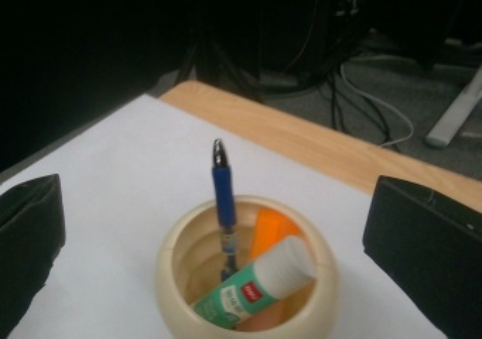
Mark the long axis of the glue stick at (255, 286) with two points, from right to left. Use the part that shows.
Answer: (310, 252) and (199, 320)
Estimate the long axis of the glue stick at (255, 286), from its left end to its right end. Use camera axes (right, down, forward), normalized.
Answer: x=0.72, y=-0.62, z=-0.30
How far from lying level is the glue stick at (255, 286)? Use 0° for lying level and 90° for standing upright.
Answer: 39°
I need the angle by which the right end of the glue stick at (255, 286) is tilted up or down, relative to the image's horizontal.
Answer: 31° up
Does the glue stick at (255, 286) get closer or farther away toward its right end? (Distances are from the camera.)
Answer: closer
